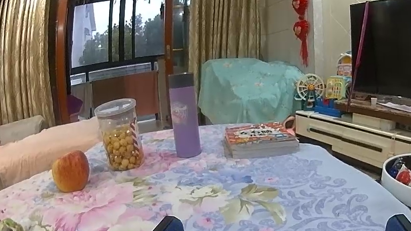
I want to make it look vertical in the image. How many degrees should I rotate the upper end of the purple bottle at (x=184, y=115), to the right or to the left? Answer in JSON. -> {"turn": "right", "degrees": 6}
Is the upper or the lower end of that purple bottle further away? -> the lower end
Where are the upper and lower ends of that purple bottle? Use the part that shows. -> (x=180, y=73) and (x=190, y=157)
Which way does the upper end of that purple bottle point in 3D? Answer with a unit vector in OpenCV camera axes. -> (-0.10, -0.98, -0.16)
